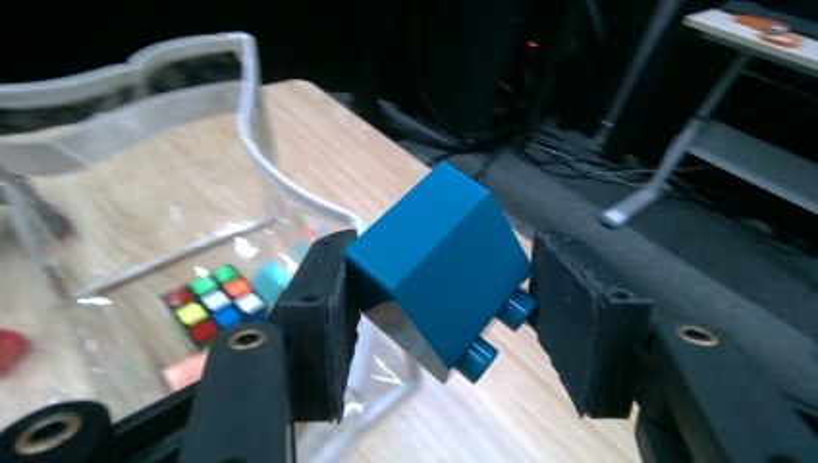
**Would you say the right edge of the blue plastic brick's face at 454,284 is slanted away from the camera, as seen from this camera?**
Yes.

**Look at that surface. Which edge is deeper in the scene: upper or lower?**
The lower edge.

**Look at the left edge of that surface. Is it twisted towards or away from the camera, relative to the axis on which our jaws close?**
Towards the camera.

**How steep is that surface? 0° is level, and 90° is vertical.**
56°.

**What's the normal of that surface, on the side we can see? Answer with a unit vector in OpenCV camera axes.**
(0.48, 0.15, -0.86)

